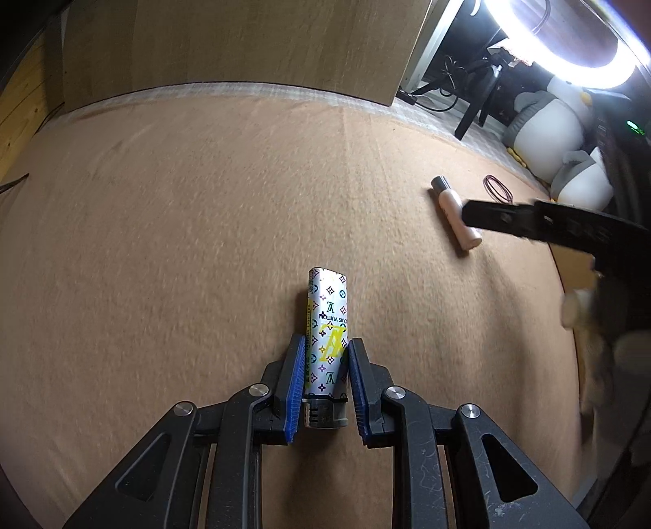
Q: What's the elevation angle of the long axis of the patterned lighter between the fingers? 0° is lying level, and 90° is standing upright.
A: 2°
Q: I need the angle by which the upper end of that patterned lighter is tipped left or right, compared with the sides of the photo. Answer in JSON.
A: {"direction": "right", "degrees": 2}
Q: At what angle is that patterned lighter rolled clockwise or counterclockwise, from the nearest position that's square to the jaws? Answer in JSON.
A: {"direction": "clockwise", "degrees": 2}
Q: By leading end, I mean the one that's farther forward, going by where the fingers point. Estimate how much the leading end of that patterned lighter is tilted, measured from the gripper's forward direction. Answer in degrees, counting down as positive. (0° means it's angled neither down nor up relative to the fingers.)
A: -47
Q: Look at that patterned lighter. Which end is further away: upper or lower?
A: Upper
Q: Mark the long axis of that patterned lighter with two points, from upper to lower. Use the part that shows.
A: (328,268) and (323,428)
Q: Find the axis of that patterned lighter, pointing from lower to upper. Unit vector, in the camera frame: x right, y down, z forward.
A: [0.03, -0.86, 0.51]
